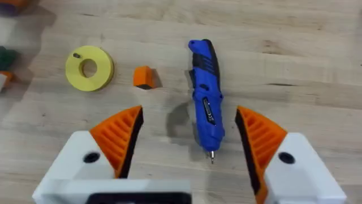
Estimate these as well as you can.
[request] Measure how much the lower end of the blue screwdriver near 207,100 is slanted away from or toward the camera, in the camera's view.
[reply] Toward the camera by 3°
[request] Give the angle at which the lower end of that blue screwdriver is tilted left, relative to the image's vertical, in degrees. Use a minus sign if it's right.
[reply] -4
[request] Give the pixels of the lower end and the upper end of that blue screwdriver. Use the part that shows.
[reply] 212,163 and 203,38
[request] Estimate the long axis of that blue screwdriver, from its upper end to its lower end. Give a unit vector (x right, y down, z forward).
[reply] (0.07, 1.00, -0.05)
